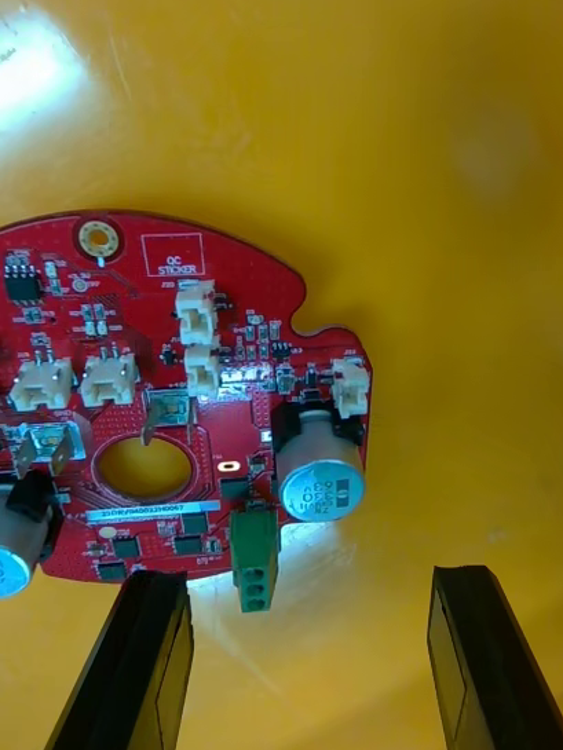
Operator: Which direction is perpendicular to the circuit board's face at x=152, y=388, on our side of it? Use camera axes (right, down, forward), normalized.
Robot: (0.08, 0.52, -0.85)
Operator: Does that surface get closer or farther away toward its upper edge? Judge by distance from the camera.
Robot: Closer
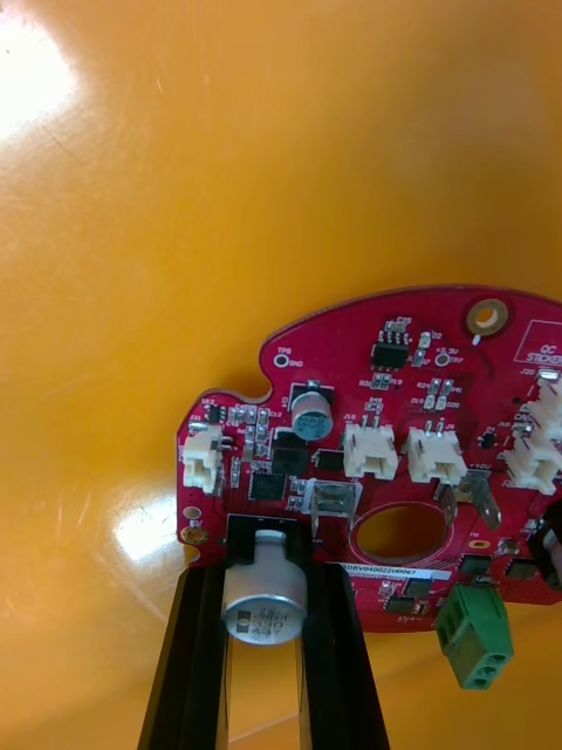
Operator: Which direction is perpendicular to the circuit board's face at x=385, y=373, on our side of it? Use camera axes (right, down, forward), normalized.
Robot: (0.03, 0.49, -0.87)
